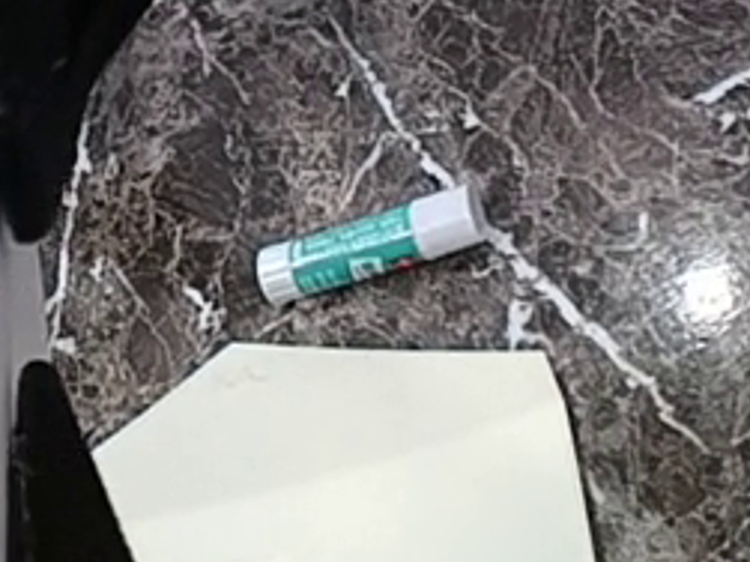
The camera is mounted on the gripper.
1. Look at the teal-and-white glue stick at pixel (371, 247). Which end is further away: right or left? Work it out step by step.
Ends: right (482, 211); left (259, 280)
Axis, left to right (right, down, forward): (0.92, -0.25, -0.31)
Result: left
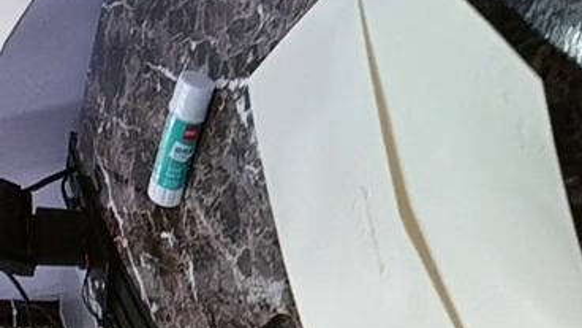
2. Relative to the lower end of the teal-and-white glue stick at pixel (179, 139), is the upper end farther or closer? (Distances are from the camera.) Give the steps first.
Ends: upper (199, 73); lower (162, 206)
Axis, lower to upper (right, down, forward): (0.33, -0.83, -0.46)
Result: closer
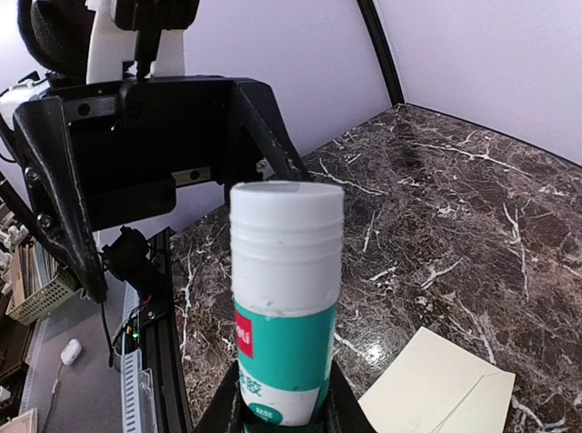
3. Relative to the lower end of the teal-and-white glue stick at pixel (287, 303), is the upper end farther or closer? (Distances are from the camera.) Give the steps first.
Ends: upper (290, 181); lower (282, 425)
Axis, lower to upper (right, down, forward): (0.03, -0.98, -0.20)
Result: closer
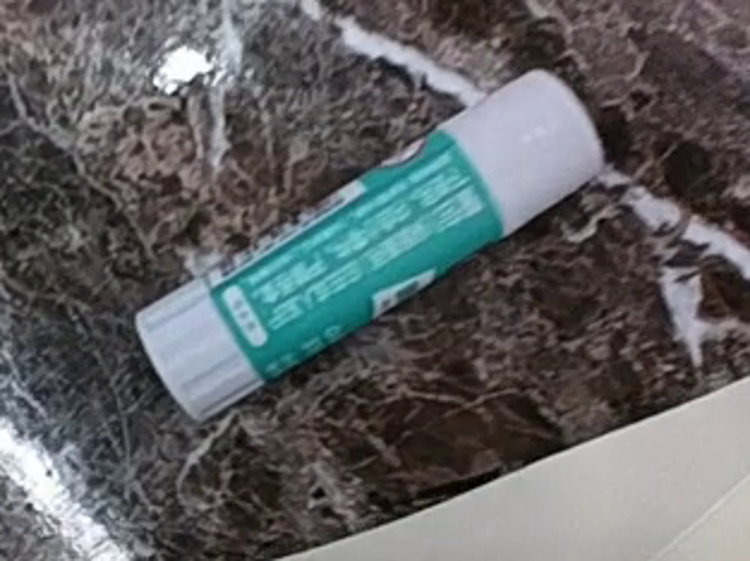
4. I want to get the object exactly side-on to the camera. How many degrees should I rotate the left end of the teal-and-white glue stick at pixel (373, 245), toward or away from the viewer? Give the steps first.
Ends: left (162, 380); right (582, 107)
Axis, right to left (right, down, forward): (-0.84, 0.54, -0.09)
Result: turn it away from the viewer by 7°
